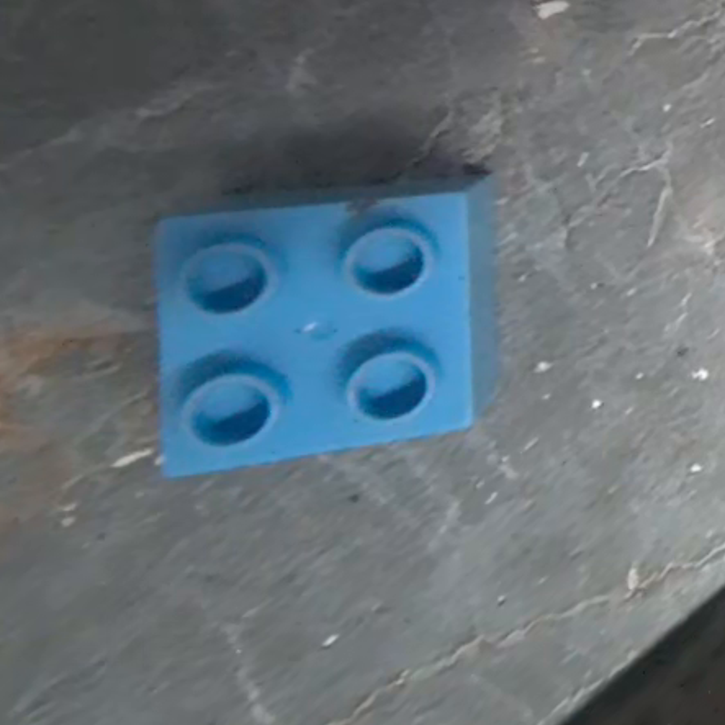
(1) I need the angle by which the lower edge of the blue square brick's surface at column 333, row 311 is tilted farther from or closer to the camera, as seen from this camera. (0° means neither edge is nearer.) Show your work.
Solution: Normal (right, down, forward): [-0.21, 0.24, -0.95]
Result: farther from the camera by 12°
